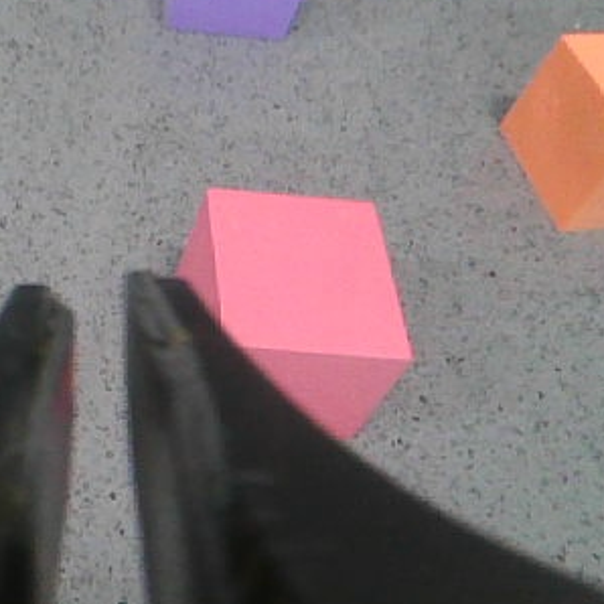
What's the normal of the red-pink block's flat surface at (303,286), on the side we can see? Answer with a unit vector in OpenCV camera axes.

[0.29, -0.51, -0.81]

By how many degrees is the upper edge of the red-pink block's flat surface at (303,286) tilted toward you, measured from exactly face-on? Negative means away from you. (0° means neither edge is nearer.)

-33

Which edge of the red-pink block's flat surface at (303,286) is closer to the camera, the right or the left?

the left edge

